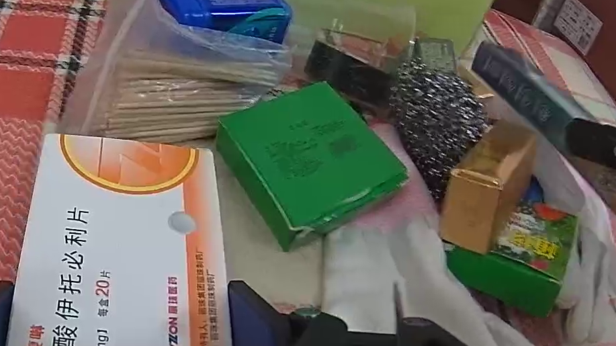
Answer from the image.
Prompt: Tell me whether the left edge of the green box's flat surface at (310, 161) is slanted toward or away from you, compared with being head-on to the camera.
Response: toward me

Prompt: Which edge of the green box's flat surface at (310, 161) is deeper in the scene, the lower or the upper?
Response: the upper edge

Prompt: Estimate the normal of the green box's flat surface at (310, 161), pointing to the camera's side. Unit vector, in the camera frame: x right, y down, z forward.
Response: [0.19, -0.60, -0.77]

